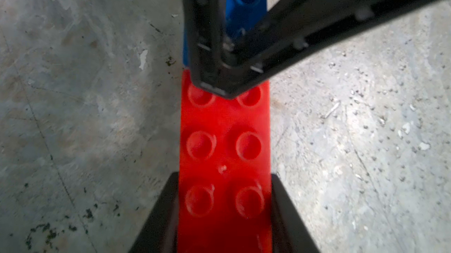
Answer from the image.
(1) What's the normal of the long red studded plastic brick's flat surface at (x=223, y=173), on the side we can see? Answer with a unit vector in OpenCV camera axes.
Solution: x=0.00, y=0.07, z=-1.00
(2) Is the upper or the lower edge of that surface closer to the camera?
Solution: upper
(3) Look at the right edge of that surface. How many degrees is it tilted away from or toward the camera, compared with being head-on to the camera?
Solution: toward by 1°
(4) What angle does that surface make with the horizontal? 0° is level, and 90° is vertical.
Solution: 3°
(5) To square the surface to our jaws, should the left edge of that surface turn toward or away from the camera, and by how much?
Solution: turn it toward the camera by 1°
